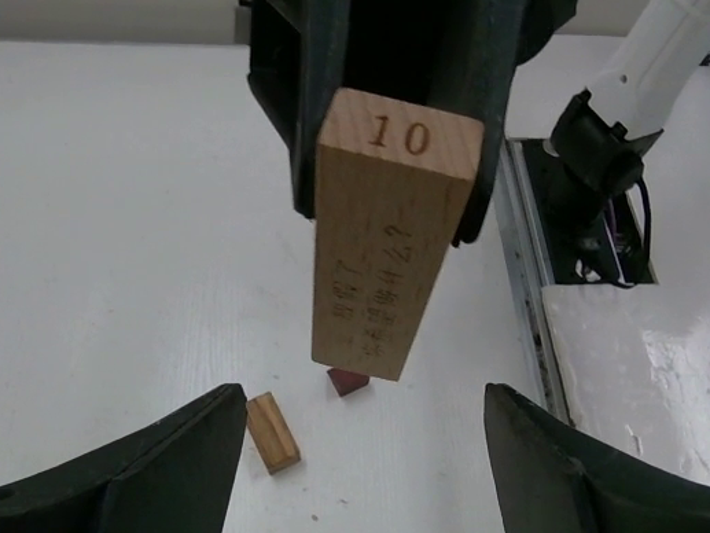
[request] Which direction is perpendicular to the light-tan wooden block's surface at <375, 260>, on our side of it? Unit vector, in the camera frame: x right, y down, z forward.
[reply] (-0.21, 0.74, -0.64)
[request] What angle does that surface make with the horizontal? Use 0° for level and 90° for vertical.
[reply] 83 deg
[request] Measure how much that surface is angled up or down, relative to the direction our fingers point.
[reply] down by 5 deg
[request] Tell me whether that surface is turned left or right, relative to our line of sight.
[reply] left
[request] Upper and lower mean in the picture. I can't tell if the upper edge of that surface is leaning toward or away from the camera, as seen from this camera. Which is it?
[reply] toward
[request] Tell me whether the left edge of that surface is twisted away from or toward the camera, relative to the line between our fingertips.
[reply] away
